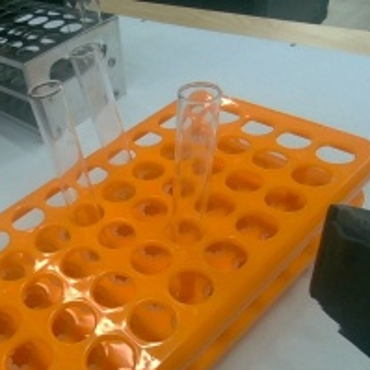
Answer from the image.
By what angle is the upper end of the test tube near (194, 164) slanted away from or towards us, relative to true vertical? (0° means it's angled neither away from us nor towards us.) Towards by 4°
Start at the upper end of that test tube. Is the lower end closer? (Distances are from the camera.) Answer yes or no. No
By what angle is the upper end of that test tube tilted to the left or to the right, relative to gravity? Right by 3°
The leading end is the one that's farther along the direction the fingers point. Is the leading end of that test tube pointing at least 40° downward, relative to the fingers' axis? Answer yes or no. Yes
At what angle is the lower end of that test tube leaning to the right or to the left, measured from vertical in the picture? Left by 4°
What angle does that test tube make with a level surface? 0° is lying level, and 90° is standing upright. 85°
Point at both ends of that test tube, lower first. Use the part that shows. (188, 242) and (199, 82)
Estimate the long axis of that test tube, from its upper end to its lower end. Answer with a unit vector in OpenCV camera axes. x=-0.03, y=0.72, z=0.70
